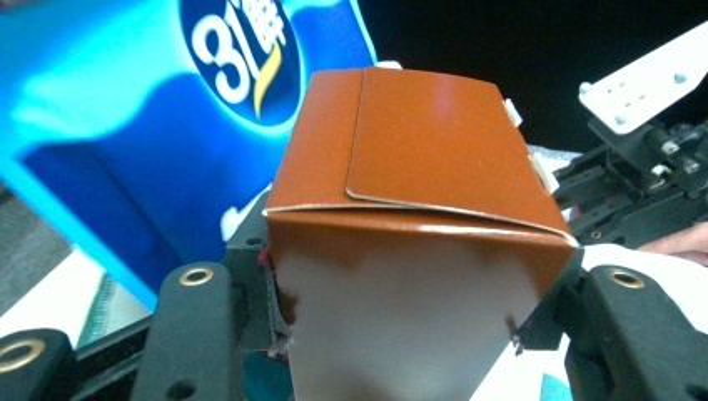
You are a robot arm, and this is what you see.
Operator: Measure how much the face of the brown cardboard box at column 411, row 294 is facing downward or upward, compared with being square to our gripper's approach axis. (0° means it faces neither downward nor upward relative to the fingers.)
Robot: downward by 22°
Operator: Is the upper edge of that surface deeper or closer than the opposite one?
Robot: closer
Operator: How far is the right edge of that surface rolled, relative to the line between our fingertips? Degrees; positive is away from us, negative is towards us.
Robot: -3
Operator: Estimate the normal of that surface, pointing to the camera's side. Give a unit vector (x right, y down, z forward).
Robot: (-0.05, 0.63, -0.78)
